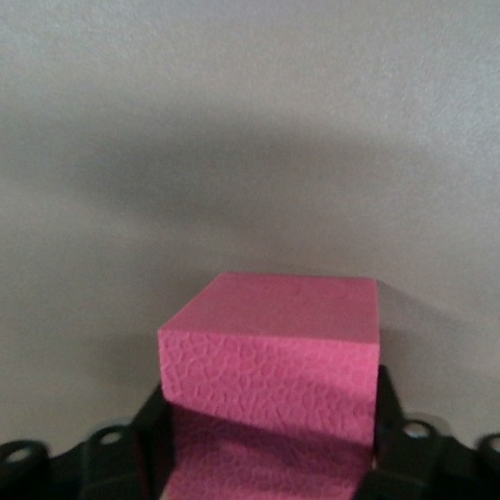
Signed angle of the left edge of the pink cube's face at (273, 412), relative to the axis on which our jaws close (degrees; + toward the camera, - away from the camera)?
-5

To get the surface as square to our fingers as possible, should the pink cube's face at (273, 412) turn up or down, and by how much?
turn it up by 4°

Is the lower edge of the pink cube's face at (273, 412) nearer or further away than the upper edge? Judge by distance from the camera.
further away

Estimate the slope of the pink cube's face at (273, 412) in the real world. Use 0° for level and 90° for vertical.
2°

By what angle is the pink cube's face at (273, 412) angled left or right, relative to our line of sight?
left by 10°

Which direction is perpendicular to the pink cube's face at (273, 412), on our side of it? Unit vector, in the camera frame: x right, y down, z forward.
[-0.20, 0.26, -0.94]

